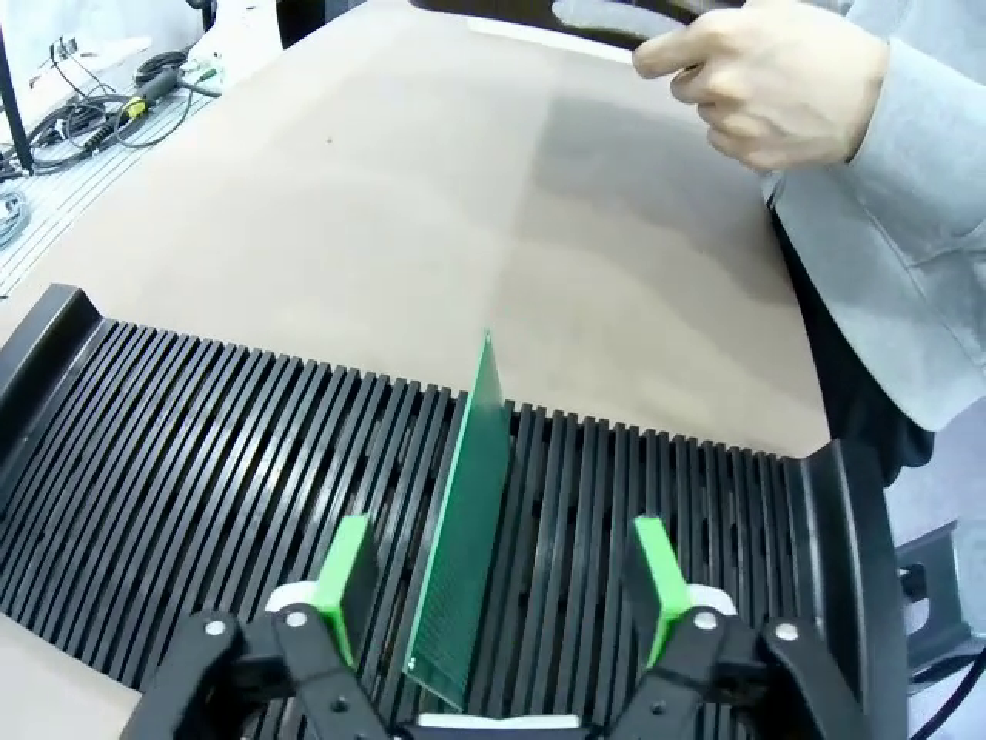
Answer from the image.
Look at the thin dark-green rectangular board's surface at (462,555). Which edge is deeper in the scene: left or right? right
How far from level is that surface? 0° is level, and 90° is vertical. 76°
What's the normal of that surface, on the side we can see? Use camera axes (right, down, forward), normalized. (0.98, 0.04, -0.21)
